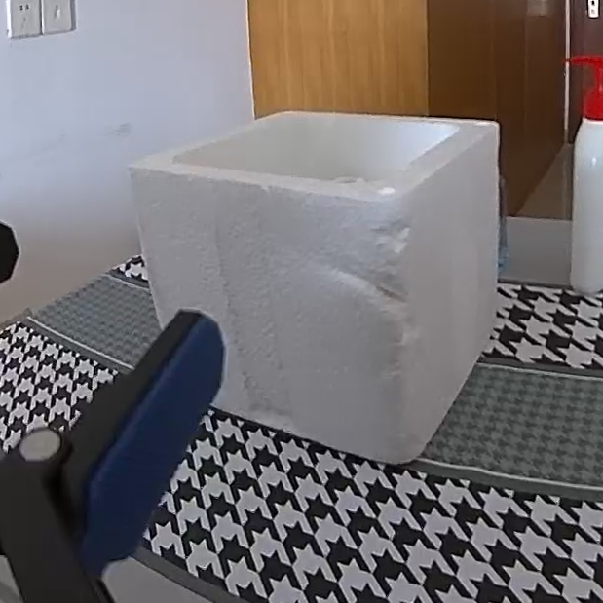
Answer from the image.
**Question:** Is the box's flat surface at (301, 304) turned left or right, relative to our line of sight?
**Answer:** left

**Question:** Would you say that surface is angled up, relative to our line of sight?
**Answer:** no

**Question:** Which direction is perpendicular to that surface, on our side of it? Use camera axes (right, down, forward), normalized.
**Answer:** [-0.53, 0.44, -0.72]

